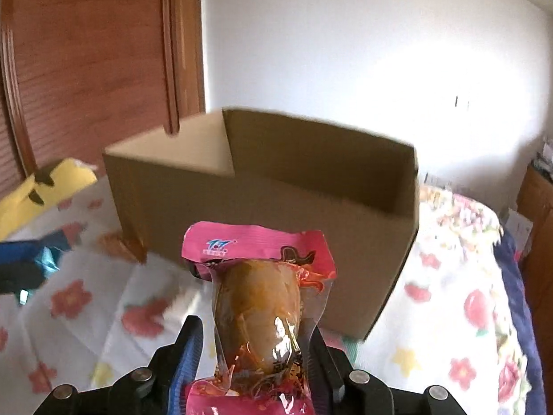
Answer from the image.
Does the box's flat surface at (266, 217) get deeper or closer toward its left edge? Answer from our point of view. deeper
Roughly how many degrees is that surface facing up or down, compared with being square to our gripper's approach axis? 27° down
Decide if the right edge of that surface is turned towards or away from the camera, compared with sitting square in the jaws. towards
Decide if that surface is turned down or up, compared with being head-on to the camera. down
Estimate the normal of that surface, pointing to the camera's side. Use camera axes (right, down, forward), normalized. (-0.42, 0.46, -0.78)
